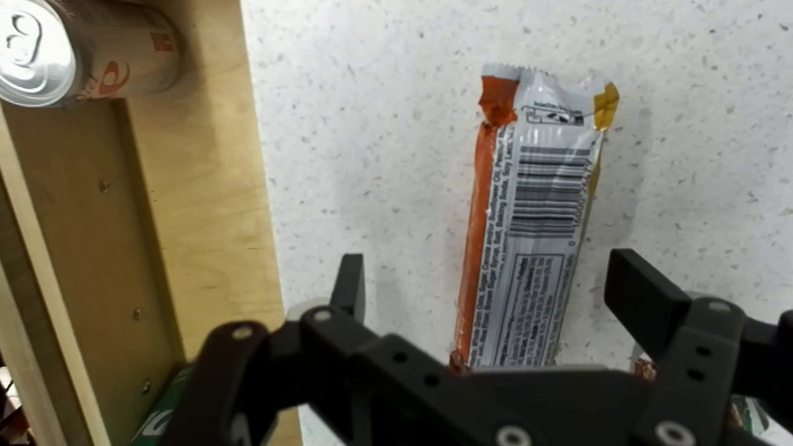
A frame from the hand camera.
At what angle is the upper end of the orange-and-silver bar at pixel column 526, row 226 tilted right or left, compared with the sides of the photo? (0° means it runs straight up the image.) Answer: right by 11°
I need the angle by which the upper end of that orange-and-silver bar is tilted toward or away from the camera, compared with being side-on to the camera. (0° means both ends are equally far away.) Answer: toward by 19°
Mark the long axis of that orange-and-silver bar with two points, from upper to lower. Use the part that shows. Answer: column 557, row 68 and column 496, row 381
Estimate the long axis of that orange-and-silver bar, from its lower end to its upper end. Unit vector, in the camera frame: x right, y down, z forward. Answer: [0.10, -0.94, -0.32]
